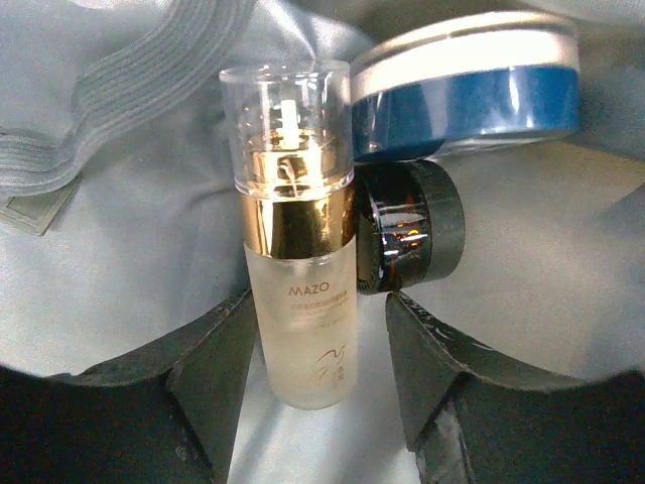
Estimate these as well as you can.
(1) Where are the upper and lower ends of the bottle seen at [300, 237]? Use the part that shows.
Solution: [281, 62] and [319, 408]
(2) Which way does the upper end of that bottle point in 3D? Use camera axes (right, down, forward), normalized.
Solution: x=-0.07, y=-0.89, z=-0.45
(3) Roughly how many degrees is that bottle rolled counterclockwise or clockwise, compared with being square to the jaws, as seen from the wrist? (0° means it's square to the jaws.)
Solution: Counterclockwise by 5 degrees
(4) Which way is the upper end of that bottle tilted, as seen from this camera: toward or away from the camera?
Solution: Toward the camera
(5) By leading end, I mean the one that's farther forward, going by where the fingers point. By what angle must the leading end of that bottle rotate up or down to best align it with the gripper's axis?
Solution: Turn it down by 68 degrees
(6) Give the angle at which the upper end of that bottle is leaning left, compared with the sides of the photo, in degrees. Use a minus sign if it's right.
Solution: 6
